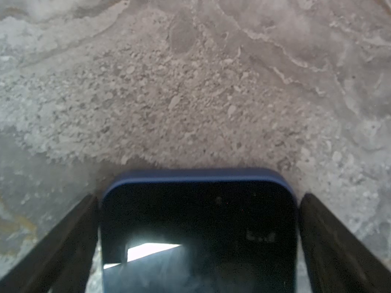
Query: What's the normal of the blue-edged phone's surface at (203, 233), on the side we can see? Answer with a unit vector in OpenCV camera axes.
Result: x=-0.01, y=0.37, z=-0.93
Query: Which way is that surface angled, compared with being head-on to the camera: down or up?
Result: down
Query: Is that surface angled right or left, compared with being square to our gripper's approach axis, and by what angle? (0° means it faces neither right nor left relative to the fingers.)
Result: left by 1°
